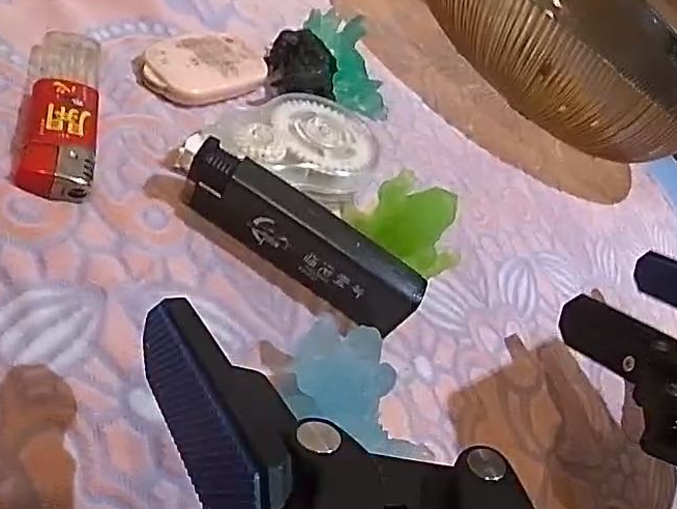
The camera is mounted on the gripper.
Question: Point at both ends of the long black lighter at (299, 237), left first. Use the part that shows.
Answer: (184, 155) and (409, 321)

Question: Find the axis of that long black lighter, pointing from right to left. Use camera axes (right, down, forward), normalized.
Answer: (-0.81, -0.57, -0.13)

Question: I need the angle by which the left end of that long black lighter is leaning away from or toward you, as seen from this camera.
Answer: 4 deg toward me

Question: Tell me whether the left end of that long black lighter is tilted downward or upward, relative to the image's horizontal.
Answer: upward

